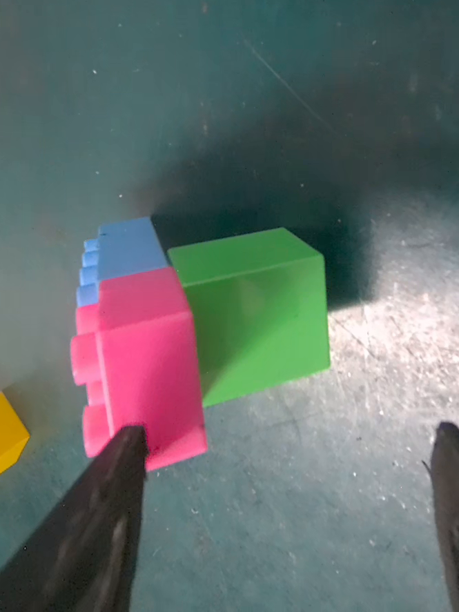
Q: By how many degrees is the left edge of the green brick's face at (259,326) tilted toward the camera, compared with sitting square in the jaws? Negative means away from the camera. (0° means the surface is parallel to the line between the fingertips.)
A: 22
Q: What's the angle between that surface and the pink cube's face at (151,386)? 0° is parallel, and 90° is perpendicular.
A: 4°.
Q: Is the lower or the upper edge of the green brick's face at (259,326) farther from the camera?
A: Lower.
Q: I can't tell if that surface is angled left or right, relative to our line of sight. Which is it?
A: Right.
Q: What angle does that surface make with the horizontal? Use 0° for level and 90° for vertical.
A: 53°.
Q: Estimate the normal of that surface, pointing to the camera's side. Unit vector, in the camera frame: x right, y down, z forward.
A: x=0.28, y=0.33, z=-0.90
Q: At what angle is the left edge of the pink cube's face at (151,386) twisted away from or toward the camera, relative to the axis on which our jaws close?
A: 19° toward.
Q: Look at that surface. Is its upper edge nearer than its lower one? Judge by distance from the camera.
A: Yes.
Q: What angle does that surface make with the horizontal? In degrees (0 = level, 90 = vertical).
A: 49°.
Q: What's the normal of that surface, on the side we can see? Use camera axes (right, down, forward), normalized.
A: x=0.23, y=0.30, z=-0.93
